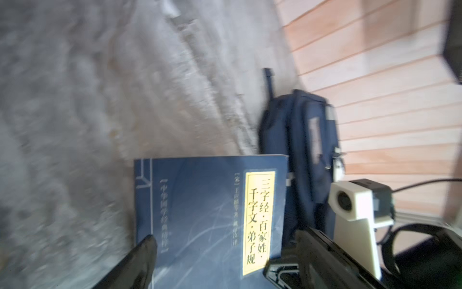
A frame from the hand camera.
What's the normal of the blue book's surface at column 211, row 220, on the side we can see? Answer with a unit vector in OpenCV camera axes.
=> [0.50, 0.09, -0.86]
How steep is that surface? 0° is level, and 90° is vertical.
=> 20°
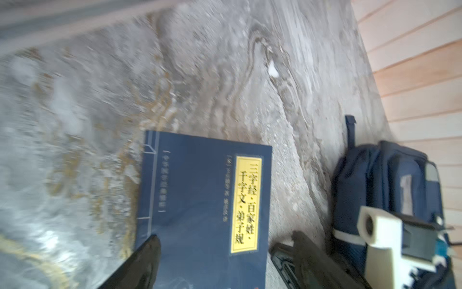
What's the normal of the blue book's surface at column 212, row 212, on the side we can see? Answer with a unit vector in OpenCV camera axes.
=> [0.47, -0.04, -0.88]
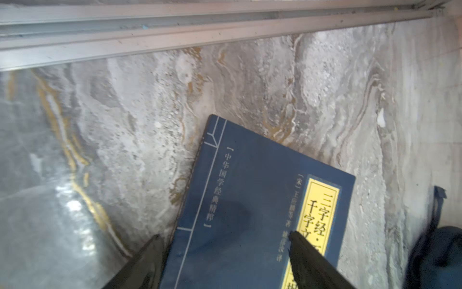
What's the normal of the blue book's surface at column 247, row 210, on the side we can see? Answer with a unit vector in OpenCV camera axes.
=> [0.35, -0.05, -0.94]
